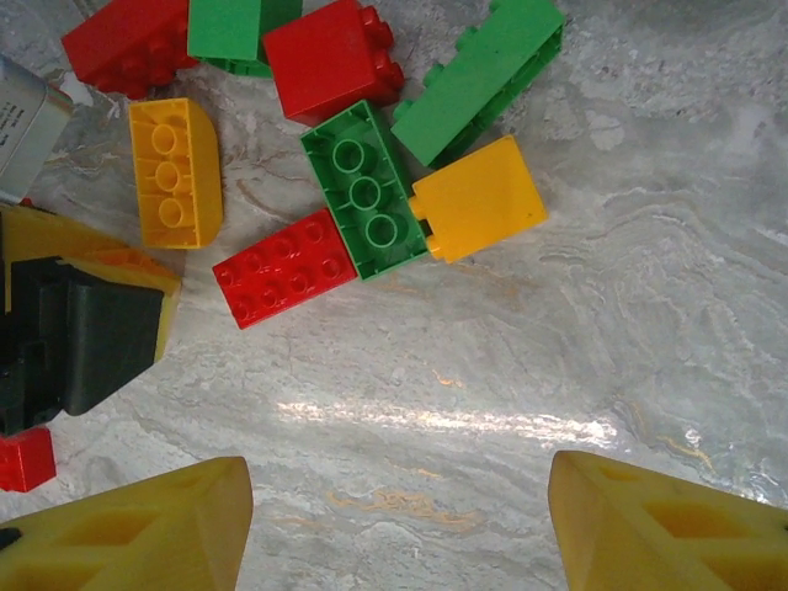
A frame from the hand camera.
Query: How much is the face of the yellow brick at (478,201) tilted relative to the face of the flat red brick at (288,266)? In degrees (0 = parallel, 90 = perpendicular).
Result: 1 degree.
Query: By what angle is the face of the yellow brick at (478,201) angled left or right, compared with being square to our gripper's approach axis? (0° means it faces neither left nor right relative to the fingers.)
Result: Left by 16 degrees.
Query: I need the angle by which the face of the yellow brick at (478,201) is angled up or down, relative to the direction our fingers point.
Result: Up by 15 degrees.
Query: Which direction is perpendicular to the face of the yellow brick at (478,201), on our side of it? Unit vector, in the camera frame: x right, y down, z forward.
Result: x=-0.26, y=0.17, z=-0.95
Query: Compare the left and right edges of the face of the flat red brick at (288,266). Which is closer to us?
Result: Right.
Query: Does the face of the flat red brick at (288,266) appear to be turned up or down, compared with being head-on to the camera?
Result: Down.
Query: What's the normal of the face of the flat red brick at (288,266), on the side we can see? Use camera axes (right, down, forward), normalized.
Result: x=-0.26, y=0.20, z=-0.95
